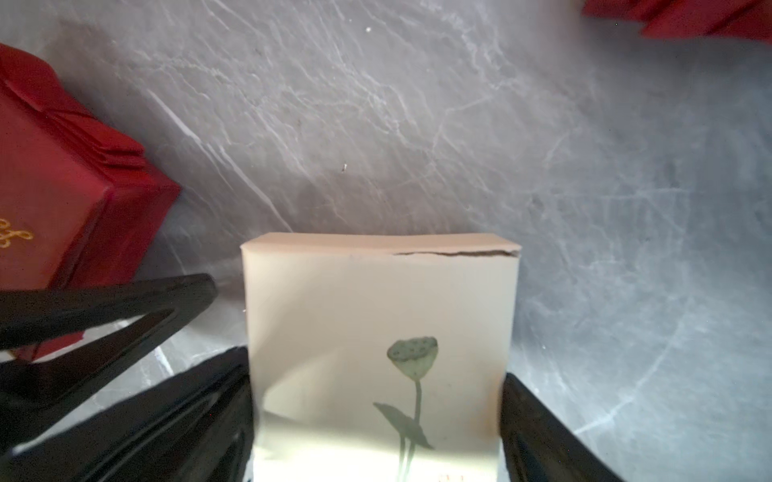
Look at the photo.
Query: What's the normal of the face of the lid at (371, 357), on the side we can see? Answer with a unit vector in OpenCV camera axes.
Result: (0.03, 0.14, -0.99)
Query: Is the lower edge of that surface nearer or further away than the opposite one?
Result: further away
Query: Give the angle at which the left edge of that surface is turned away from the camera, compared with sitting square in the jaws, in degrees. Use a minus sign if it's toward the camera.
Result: 0
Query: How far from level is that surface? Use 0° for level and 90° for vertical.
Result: 6°
